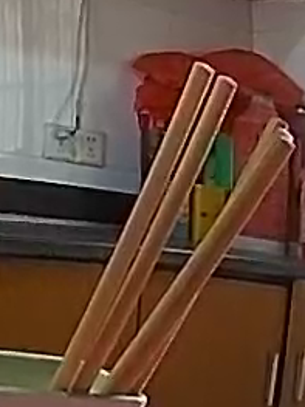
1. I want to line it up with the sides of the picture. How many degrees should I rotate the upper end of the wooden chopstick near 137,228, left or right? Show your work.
Ends: upper 202,62; lower 64,392
Result: turn it 23 deg left
